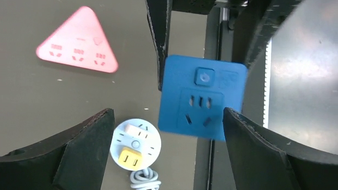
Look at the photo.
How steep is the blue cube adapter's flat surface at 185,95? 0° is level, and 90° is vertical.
16°
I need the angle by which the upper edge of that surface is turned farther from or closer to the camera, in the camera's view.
closer to the camera by 6°
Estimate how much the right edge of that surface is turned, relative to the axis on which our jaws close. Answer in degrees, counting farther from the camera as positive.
-3
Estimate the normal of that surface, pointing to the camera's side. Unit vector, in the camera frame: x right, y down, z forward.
(-0.06, 0.11, -0.99)
